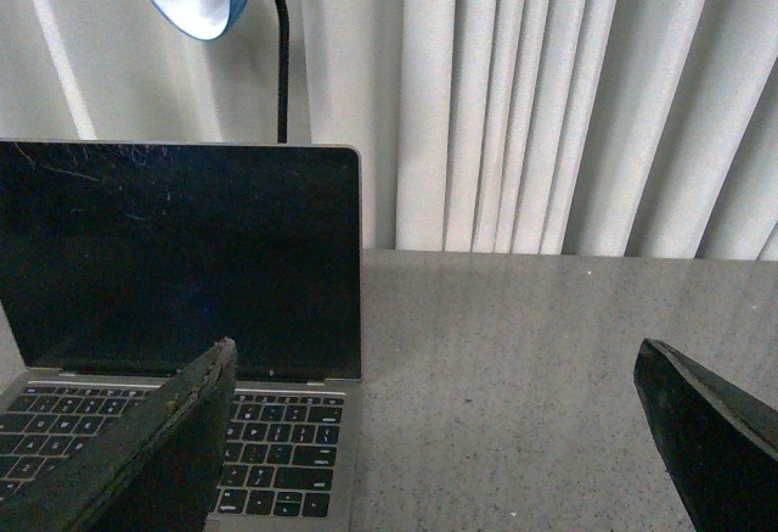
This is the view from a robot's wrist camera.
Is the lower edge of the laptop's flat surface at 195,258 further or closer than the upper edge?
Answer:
Further.
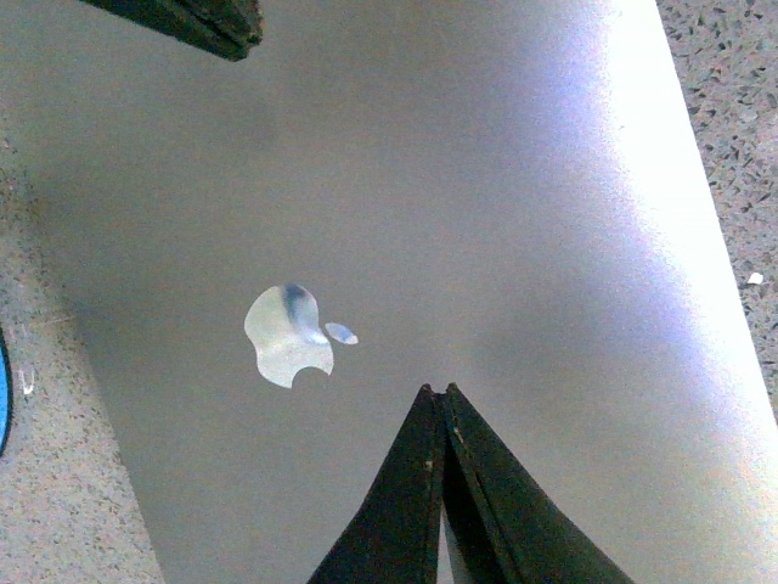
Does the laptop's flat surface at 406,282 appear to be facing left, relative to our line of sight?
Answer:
Yes.
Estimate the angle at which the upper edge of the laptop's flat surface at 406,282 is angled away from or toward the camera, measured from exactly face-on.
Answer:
9 degrees toward the camera.
